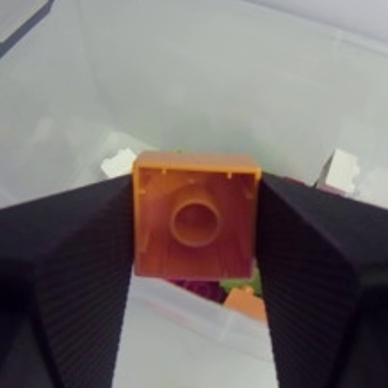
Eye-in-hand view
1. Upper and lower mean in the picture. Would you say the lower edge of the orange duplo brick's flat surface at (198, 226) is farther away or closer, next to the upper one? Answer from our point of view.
Farther away
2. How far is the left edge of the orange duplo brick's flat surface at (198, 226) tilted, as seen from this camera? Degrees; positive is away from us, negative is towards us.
1
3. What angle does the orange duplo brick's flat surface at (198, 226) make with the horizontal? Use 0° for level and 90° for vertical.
44°
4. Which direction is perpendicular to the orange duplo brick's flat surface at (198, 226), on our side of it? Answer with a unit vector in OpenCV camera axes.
(-0.03, 0.30, -0.96)
